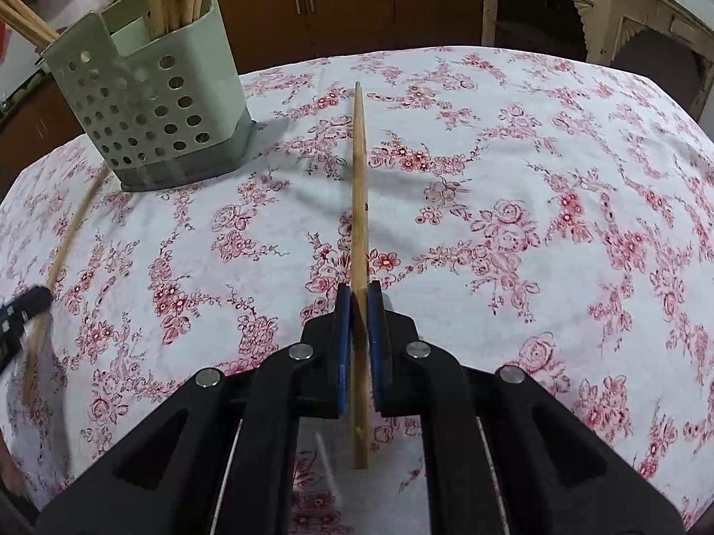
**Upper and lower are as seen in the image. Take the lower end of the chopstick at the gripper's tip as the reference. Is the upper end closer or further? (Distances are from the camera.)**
Further.

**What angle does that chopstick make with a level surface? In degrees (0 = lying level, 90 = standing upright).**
1°.

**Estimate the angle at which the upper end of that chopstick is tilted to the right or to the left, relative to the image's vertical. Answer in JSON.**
{"direction": "none", "degrees": 0}

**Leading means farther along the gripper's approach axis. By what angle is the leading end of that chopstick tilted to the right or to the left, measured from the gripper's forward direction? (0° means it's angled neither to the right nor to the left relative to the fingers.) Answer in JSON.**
{"direction": "none", "degrees": 0}

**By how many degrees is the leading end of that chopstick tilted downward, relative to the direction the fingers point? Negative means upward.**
-36

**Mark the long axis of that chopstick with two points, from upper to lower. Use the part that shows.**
(359, 82) and (359, 468)

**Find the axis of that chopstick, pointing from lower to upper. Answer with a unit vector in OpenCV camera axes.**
x=0.00, y=-0.87, z=0.50

